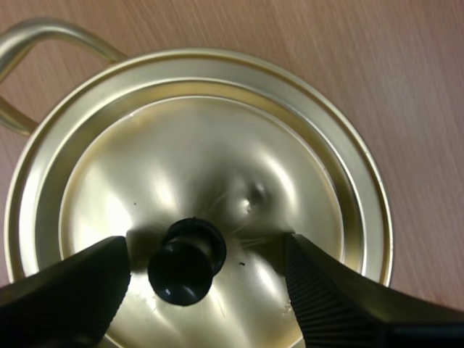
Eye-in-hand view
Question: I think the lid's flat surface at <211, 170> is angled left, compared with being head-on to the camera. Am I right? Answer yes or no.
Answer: yes

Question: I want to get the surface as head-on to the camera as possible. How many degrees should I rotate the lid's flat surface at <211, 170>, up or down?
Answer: turn it up by 7°

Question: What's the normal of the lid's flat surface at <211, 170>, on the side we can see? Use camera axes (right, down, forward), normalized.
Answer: [-0.09, 0.13, -0.99]

